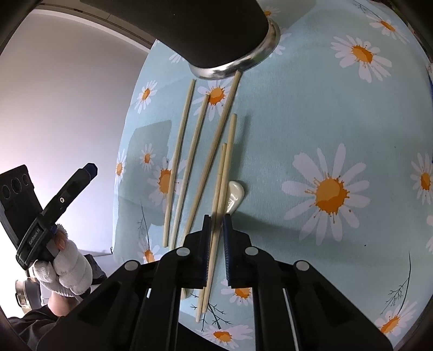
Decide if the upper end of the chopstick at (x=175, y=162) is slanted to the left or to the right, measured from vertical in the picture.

To the right.

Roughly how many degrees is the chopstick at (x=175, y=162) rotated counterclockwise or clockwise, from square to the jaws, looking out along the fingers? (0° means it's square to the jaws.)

Clockwise by 10 deg.

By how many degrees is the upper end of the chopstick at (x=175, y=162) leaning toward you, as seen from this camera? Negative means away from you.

-3

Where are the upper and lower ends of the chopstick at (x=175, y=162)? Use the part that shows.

(x=193, y=79) and (x=164, y=247)

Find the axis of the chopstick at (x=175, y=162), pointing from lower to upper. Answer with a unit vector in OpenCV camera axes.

[0.17, -0.99, 0.01]

